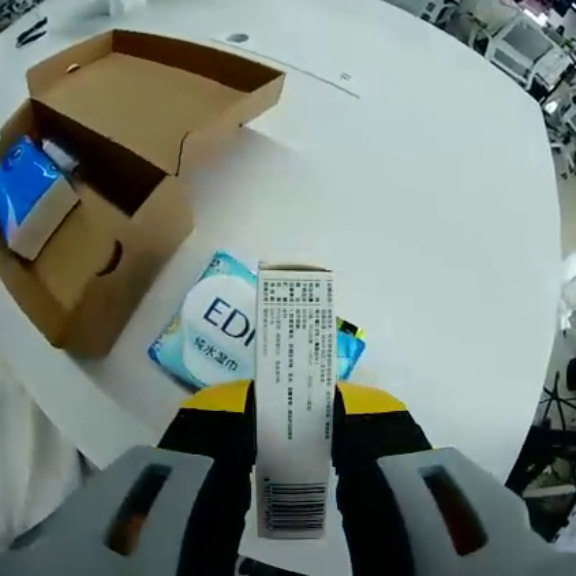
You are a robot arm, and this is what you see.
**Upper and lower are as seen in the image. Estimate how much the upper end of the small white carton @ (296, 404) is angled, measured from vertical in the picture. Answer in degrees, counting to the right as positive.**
1

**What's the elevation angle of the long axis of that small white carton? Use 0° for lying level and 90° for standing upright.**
8 deg

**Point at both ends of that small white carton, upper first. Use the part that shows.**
(298, 264) and (292, 540)

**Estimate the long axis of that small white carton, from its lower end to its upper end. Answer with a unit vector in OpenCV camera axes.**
x=0.01, y=-1.00, z=0.09

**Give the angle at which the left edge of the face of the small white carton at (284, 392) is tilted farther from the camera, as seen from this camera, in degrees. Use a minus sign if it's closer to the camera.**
-1

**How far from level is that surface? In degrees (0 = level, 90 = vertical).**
9 deg

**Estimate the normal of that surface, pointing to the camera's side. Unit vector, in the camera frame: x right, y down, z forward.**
x=0.03, y=-0.10, z=-0.99

